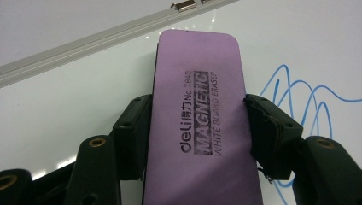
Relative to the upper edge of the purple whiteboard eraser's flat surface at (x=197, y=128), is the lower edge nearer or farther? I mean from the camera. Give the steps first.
Normal (right, down, forward): [0.06, -0.41, -0.91]
Result: nearer

